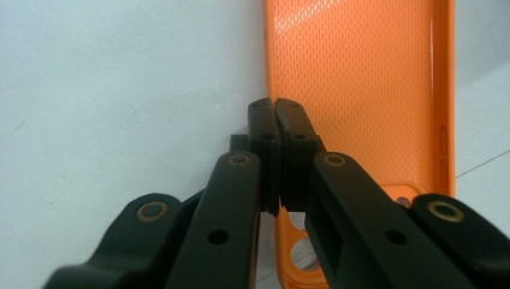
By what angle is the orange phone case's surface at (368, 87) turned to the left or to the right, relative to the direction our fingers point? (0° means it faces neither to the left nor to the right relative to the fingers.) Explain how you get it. Normal (right, down, forward): x=0.04, y=0.08, z=-1.00
Fingers: x=0.00, y=-0.30, z=0.95
Result: right by 2°
